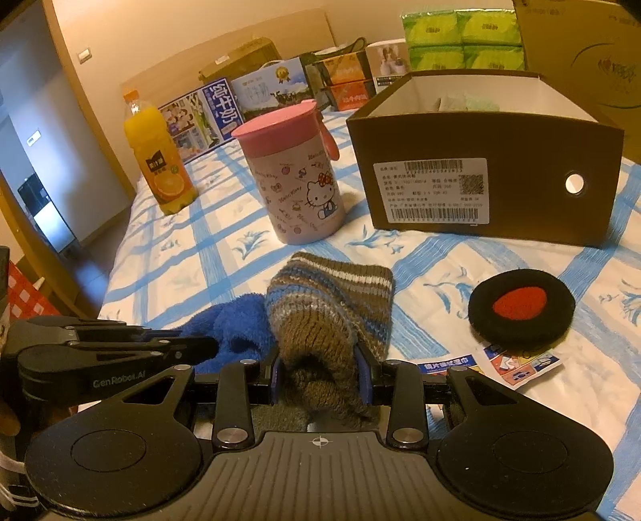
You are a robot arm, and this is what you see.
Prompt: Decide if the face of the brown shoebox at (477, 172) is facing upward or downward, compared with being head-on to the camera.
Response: Down

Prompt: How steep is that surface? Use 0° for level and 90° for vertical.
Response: 89°

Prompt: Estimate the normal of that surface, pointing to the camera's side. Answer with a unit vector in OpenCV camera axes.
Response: [-0.41, 0.66, -0.64]

